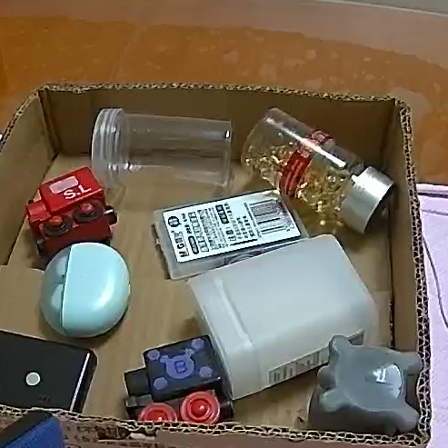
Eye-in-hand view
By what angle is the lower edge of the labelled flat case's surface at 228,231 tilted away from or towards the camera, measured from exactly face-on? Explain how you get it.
Normal (right, down, forward): x=-0.03, y=-0.71, z=-0.70
Result: towards by 45 deg
